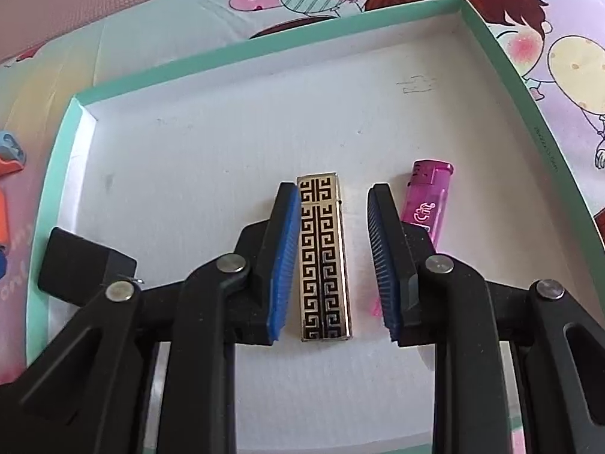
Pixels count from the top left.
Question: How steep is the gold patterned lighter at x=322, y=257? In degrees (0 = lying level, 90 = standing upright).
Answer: 3 degrees

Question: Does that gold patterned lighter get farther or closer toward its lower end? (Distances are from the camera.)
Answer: closer

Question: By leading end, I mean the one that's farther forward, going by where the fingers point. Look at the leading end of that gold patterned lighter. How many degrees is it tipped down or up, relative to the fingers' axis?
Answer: 38 degrees up

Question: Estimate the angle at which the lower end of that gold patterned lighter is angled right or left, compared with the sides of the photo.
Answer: 1 degree right

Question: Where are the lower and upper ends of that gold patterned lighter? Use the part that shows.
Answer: x=324, y=340 and x=320, y=172

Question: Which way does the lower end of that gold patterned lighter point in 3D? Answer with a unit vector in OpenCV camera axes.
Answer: x=-0.01, y=0.95, z=-0.30

